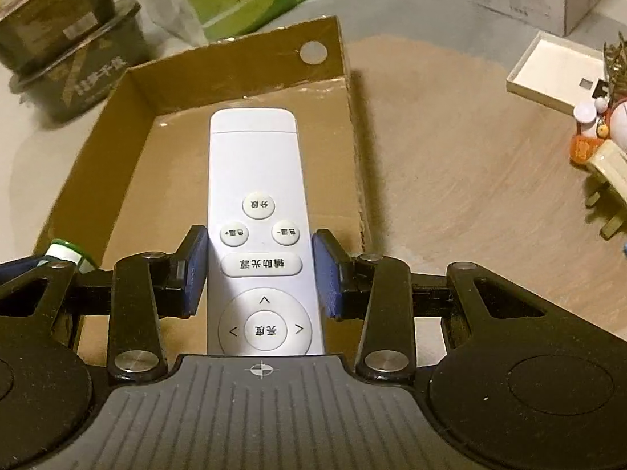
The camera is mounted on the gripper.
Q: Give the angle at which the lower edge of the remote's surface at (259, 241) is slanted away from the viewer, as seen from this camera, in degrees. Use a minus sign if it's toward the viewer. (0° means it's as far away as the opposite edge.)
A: -27
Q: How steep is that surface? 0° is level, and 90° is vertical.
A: 20°
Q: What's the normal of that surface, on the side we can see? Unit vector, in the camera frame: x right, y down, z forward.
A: [0.09, -0.46, -0.88]
